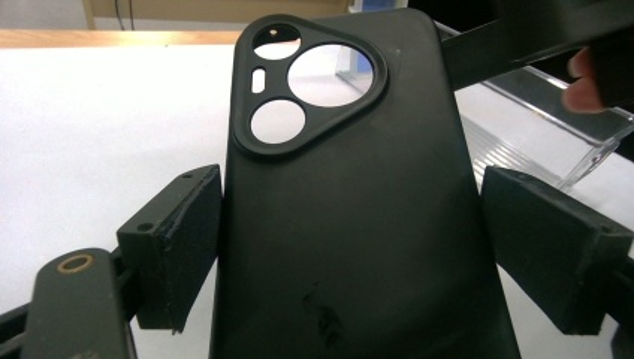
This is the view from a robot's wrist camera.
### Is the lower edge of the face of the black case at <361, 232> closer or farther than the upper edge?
closer

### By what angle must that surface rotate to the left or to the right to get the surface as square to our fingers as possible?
turn it right by 4°

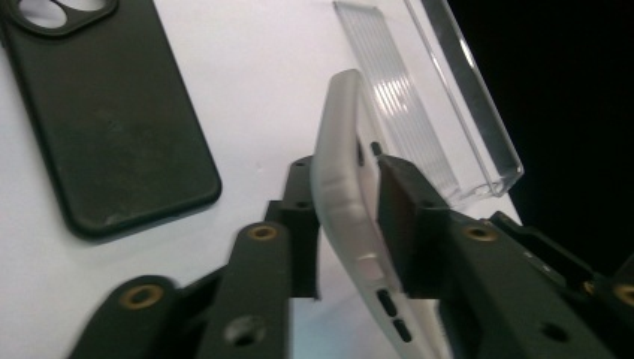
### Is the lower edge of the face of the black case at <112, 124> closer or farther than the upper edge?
closer

